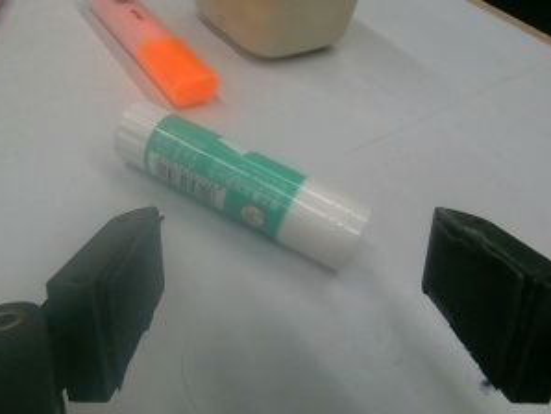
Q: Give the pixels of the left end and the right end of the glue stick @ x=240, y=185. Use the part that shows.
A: x=118, y=123 and x=356, y=244
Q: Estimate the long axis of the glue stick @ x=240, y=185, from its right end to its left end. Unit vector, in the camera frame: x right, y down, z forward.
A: (-0.88, -0.45, 0.16)
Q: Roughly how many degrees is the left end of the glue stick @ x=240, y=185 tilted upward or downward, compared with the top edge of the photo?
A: 27° up.
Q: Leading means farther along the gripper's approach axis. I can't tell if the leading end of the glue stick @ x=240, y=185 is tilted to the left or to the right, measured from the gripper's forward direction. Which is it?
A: Left.
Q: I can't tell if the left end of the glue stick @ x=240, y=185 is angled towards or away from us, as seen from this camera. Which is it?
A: Away.
